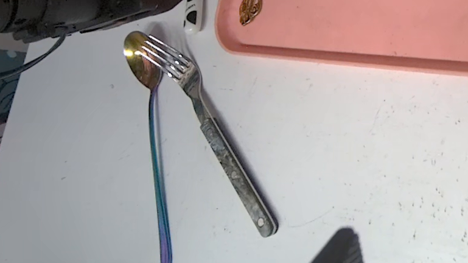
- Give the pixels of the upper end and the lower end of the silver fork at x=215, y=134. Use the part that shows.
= x=161, y=29 and x=268, y=237
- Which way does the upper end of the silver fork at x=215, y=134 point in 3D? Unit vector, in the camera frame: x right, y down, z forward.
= [-0.41, -0.72, 0.56]
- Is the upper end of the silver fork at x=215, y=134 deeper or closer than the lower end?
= deeper
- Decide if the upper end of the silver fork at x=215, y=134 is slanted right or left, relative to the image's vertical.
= left
